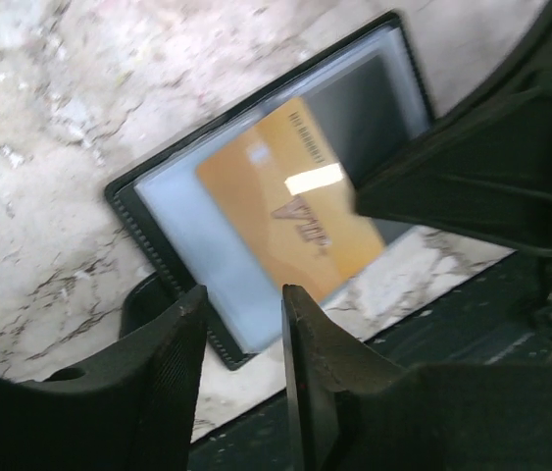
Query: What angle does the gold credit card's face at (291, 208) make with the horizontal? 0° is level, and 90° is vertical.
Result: 6°
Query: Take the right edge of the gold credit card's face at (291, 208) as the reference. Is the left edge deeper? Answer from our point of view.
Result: no
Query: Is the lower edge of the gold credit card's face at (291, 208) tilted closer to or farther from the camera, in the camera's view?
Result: farther
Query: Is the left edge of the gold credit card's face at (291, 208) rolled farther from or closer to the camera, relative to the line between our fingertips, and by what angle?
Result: closer by 17°
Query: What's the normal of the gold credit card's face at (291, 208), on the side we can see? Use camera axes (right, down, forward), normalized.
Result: x=0.32, y=0.21, z=-0.92
